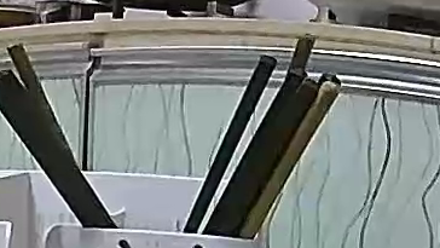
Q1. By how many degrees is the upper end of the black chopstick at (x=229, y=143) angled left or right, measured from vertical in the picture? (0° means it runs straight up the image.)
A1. Right by 25°.

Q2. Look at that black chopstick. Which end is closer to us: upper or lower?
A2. Upper.

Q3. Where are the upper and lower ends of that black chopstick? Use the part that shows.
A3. (x=270, y=55) and (x=189, y=233)

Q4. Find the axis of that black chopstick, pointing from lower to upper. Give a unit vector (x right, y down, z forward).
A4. [0.34, -0.82, -0.47]

